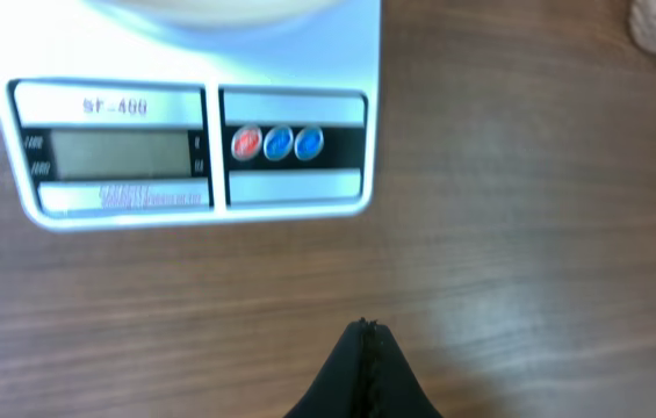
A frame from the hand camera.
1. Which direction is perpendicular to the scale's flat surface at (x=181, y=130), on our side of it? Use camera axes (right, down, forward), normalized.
x=0.21, y=0.31, z=-0.93
